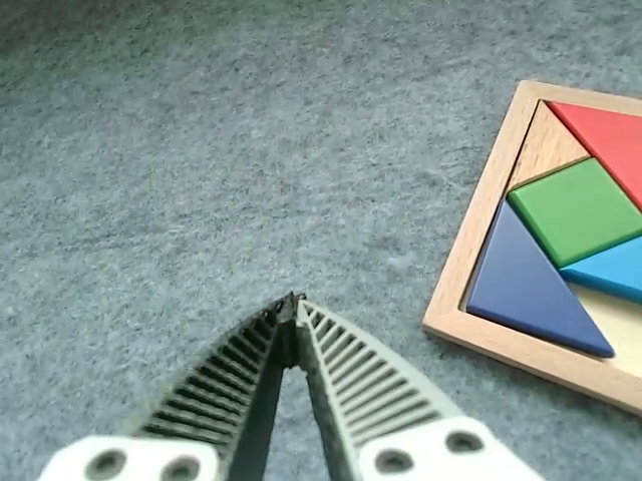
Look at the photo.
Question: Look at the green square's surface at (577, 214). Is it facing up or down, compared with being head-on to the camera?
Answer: Up

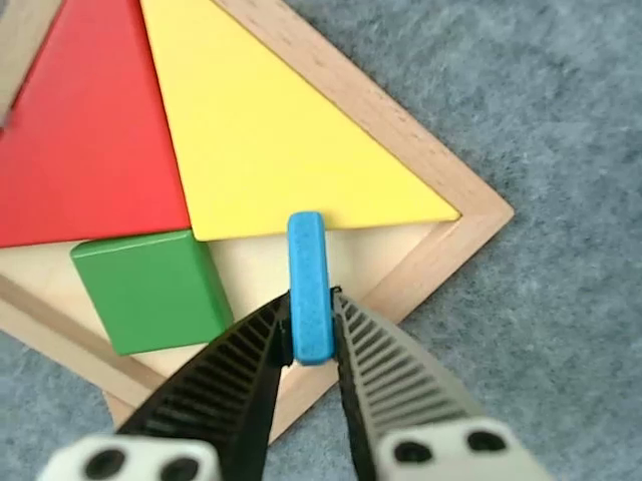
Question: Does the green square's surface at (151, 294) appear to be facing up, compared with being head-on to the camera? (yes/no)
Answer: No

